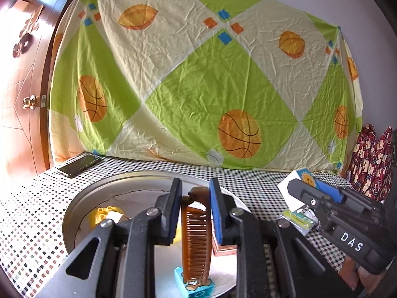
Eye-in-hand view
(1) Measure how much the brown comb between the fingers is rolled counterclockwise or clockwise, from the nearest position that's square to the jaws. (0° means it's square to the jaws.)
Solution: 0 degrees.
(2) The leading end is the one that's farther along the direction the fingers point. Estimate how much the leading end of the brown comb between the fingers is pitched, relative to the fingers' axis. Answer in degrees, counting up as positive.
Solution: 54
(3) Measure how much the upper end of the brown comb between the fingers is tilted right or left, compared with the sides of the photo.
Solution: 0 degrees.
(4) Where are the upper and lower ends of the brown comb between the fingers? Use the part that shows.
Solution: (196, 186) and (196, 290)
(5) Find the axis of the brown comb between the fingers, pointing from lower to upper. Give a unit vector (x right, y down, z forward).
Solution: [-0.01, -0.95, 0.32]
